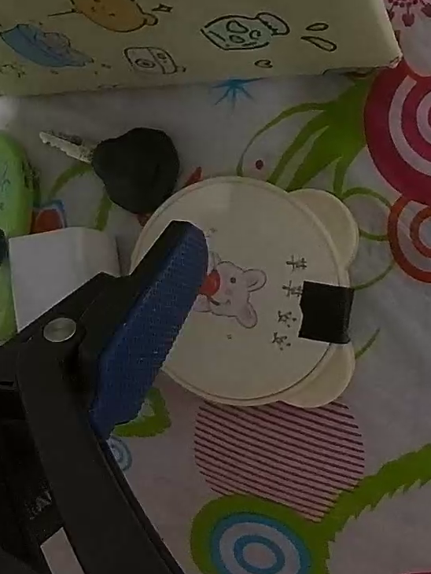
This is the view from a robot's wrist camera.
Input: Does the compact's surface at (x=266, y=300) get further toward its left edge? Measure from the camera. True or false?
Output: true
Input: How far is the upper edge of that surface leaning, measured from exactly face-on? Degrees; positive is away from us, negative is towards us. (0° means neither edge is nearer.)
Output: -3
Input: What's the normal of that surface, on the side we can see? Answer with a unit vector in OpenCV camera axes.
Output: (-0.40, 0.02, -0.92)
